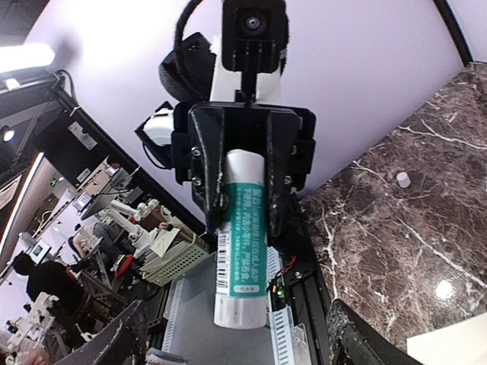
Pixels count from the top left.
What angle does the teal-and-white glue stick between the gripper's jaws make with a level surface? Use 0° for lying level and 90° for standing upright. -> 31 degrees
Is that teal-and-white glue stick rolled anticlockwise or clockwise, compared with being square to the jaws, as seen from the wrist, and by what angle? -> 3 degrees clockwise
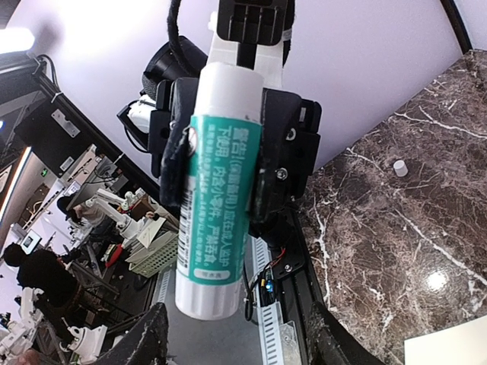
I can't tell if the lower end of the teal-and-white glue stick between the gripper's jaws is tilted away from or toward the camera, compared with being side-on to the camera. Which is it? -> away
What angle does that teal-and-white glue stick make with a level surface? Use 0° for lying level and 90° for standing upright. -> 38 degrees
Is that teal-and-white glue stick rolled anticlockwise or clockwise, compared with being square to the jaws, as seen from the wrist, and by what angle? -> 8 degrees clockwise
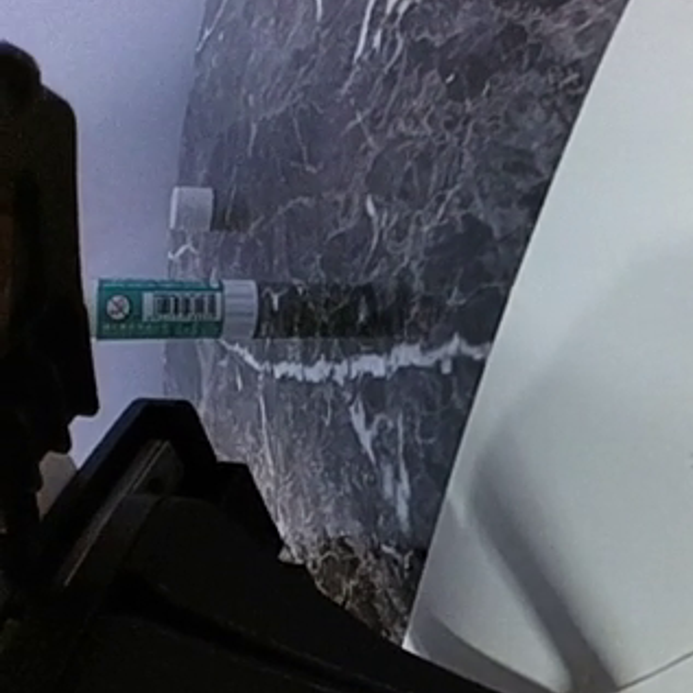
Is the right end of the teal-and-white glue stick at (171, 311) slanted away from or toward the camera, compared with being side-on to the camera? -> away
